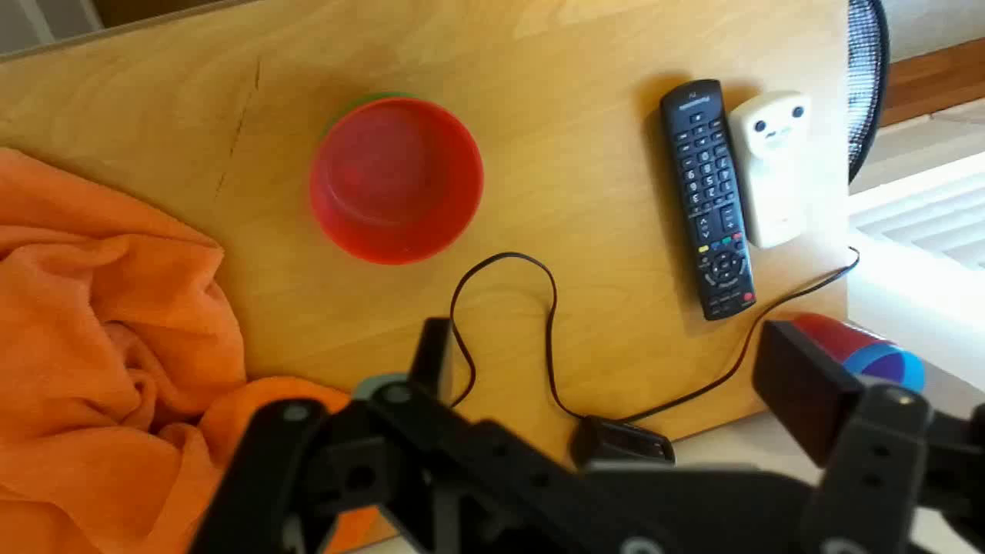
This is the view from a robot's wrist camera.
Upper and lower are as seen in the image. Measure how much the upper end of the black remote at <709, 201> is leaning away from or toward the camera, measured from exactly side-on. 23 deg toward
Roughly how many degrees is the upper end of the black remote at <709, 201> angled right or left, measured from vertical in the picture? 11 deg left
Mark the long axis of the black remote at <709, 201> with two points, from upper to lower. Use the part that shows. <687, 83> and <731, 317>
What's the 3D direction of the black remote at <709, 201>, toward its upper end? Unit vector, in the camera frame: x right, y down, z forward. (-0.33, -0.86, -0.40)
